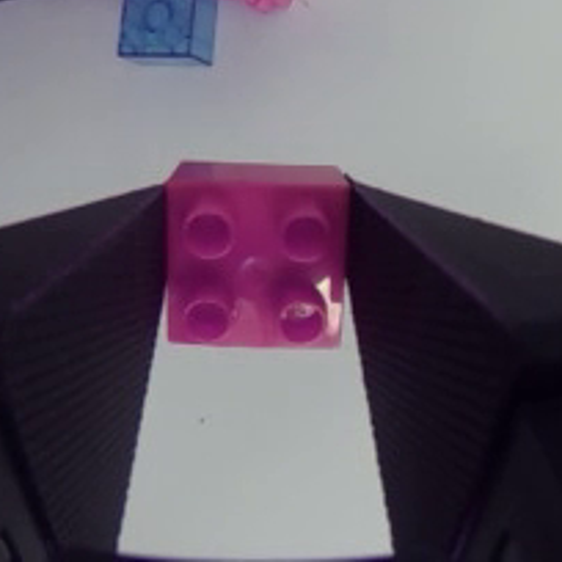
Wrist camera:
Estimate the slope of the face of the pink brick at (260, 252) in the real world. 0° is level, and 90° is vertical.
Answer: 19°
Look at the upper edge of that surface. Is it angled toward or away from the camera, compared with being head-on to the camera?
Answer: toward
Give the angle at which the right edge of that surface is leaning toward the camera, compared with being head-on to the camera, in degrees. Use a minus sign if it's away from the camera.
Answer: 3
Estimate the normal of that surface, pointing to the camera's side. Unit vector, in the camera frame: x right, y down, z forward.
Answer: [-0.02, 0.28, -0.96]
